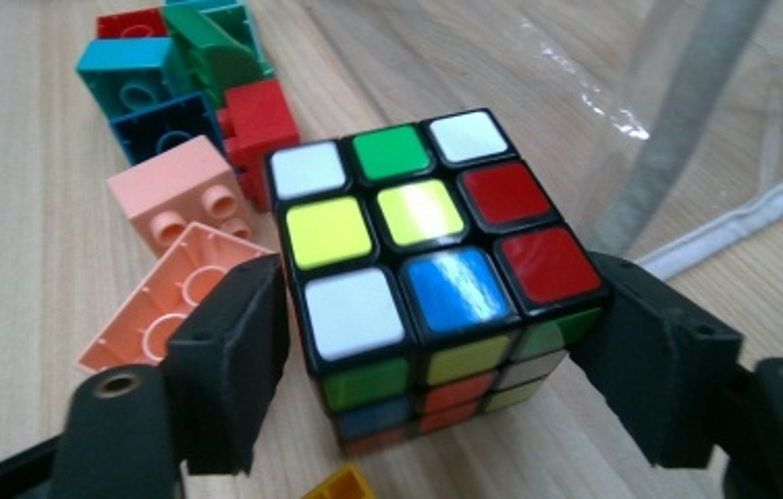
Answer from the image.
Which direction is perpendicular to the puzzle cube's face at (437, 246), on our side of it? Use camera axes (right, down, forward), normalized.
x=0.03, y=-0.57, z=-0.82

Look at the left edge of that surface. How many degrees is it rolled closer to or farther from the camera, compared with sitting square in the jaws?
closer by 2°

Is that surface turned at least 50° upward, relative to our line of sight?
no

